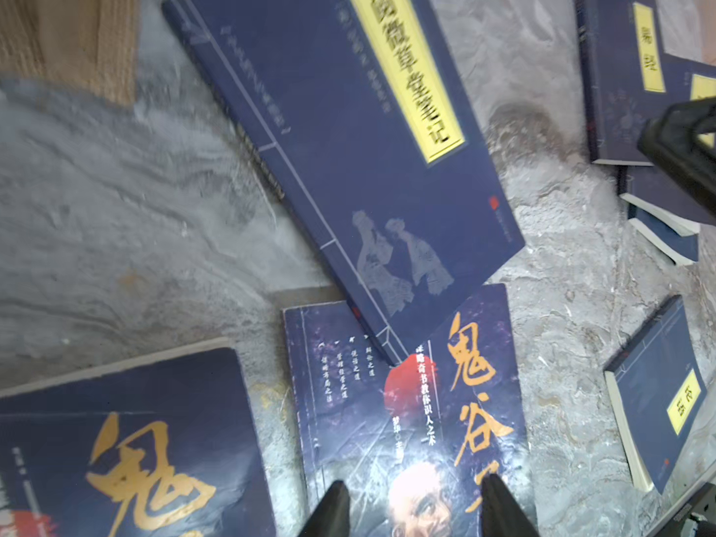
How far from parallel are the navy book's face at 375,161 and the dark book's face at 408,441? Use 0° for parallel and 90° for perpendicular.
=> 2°.
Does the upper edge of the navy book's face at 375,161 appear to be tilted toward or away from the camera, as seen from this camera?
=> Away.
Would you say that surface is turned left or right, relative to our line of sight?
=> Right.
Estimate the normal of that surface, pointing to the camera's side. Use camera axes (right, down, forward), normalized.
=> x=0.35, y=-0.18, z=-0.92
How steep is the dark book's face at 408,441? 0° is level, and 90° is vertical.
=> 2°.
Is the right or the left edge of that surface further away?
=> Right.
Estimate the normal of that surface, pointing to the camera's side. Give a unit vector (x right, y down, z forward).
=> x=0.35, y=-0.15, z=-0.93
